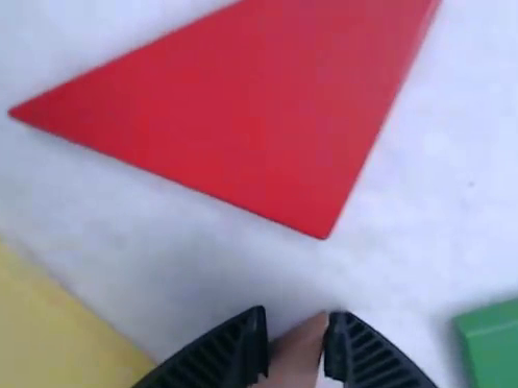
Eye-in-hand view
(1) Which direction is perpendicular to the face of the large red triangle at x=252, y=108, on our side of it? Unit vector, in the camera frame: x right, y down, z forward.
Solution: [-0.14, 0.38, -0.92]
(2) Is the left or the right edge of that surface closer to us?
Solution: right
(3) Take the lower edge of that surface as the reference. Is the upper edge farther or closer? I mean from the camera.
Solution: closer
